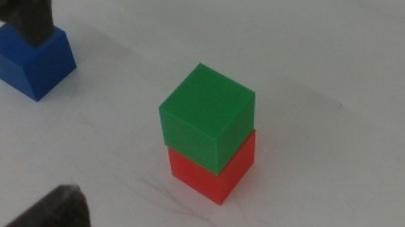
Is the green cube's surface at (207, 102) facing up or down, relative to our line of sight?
Up.
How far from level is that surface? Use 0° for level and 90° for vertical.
4°.
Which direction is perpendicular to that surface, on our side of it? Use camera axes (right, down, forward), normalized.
[-0.04, -0.51, -0.86]
